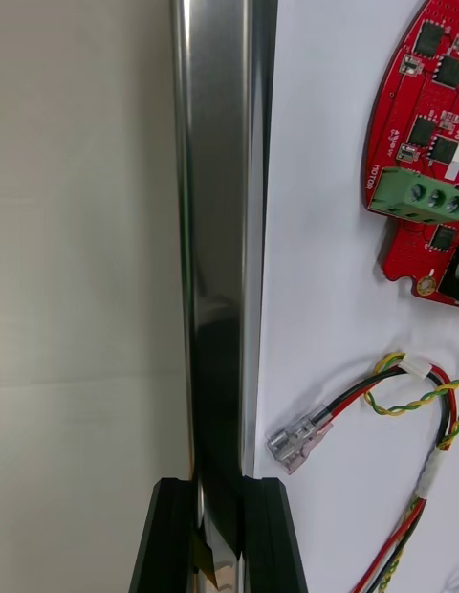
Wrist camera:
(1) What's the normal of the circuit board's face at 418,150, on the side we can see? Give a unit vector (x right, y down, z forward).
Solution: (0.09, 0.34, -0.93)
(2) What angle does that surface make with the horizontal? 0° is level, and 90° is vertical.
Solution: 2 degrees
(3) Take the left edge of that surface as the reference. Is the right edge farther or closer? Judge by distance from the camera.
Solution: farther
